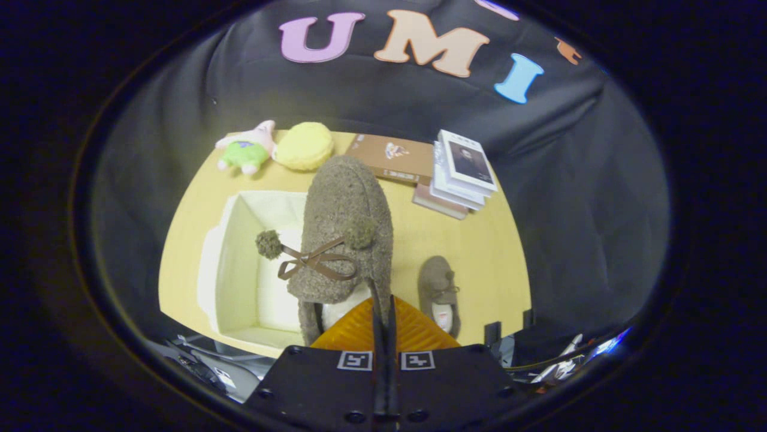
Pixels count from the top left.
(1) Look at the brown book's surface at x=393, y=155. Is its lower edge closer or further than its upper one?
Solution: Closer.
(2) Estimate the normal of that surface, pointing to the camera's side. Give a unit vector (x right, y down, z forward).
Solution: (0.07, -0.50, -0.86)
